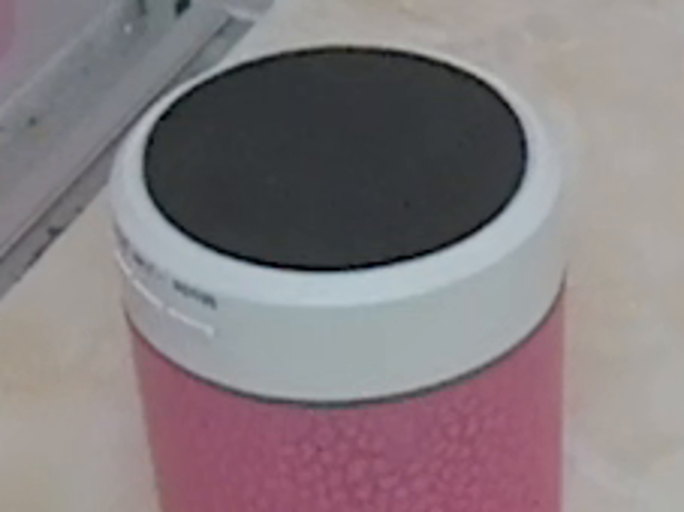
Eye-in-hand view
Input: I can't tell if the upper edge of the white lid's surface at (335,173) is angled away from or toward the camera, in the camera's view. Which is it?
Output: away
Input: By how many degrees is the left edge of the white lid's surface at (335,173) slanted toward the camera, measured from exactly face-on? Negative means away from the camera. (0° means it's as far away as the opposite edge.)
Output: -6
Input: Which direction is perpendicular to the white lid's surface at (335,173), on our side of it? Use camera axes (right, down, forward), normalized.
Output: x=-0.06, y=-0.79, z=-0.60
